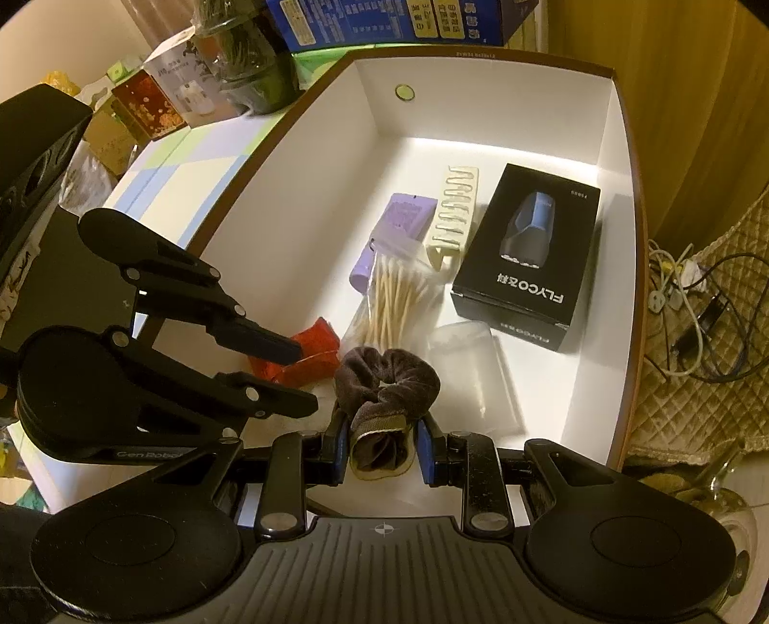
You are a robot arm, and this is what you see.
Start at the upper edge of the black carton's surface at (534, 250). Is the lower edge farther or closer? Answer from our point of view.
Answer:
Closer.
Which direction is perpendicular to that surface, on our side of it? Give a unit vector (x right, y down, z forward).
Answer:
[-0.26, -0.43, -0.86]
